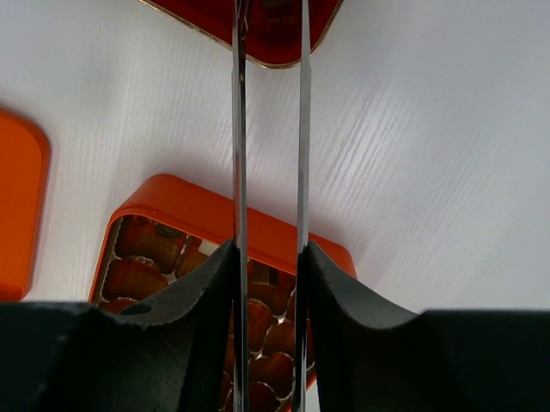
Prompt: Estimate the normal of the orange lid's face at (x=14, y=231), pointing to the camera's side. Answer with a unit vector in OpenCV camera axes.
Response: x=-0.04, y=0.45, z=-0.89

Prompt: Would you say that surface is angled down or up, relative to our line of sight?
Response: Down.

